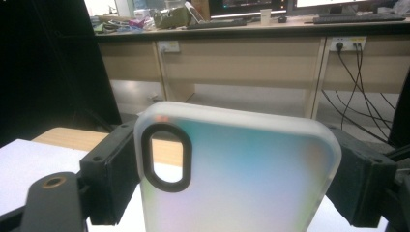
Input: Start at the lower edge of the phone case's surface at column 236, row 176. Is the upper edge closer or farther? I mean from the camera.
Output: Closer.
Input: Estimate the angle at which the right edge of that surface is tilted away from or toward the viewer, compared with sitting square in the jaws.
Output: 7° toward the viewer.
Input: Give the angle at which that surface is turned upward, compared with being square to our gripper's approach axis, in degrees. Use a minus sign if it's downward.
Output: -6
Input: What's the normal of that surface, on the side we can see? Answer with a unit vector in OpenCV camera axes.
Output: (-0.12, 0.40, -0.91)
